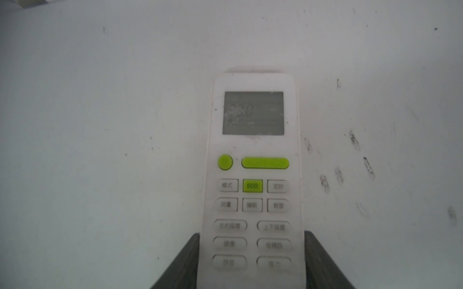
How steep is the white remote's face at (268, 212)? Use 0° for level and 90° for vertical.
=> 1 degree.
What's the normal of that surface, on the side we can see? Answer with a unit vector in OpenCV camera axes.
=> (-0.14, -0.27, -0.95)
